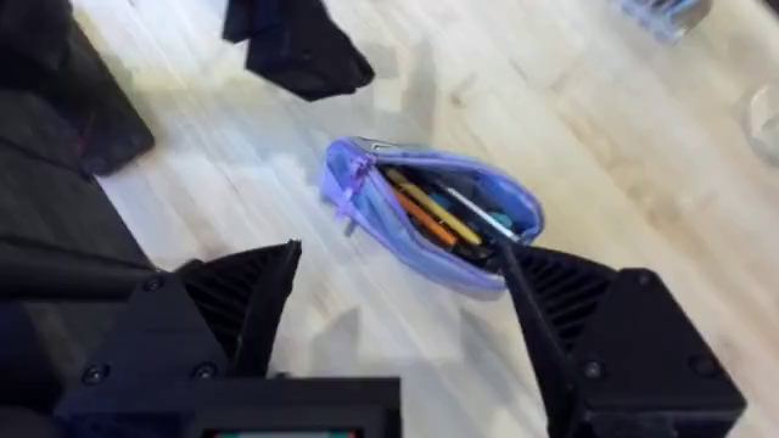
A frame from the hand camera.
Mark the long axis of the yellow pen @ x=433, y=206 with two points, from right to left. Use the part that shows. x=480, y=244 and x=386, y=170
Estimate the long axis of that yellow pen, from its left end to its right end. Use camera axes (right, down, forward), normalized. (0.76, 0.62, -0.18)
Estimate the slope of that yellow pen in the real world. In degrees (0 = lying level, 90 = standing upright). 5 degrees
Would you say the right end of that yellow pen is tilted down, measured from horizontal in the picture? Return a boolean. true
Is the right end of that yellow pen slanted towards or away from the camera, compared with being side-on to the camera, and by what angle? towards by 7 degrees
